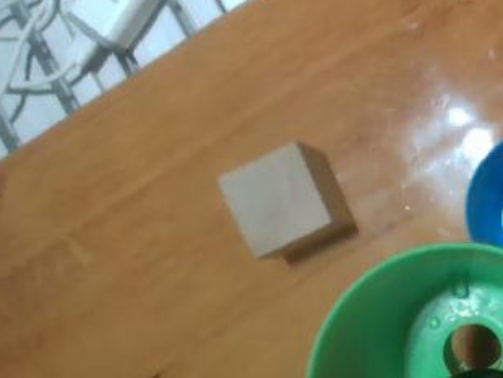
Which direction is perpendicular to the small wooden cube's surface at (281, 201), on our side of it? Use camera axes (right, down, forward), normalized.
(-0.36, -0.04, -0.93)

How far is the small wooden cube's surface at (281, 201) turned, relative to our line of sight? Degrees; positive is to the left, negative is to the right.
19

